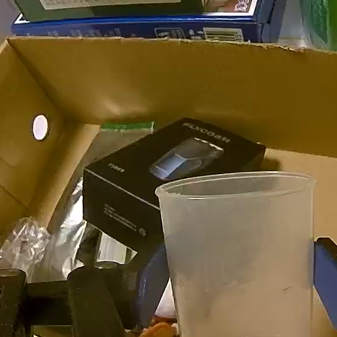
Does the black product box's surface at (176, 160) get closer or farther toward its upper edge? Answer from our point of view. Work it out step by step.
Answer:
Normal (right, down, forward): x=0.19, y=-0.83, z=-0.53
Result: Farther
